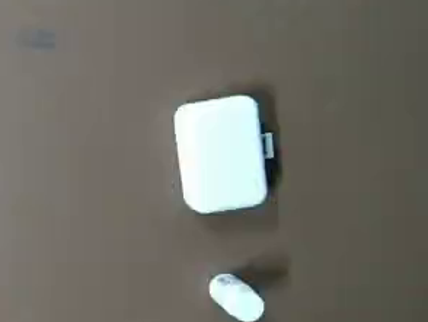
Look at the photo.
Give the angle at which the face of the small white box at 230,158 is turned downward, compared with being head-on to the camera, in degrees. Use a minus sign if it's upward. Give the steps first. Normal (right, down, forward): x=0.34, y=0.09, z=-0.94
Result: 5
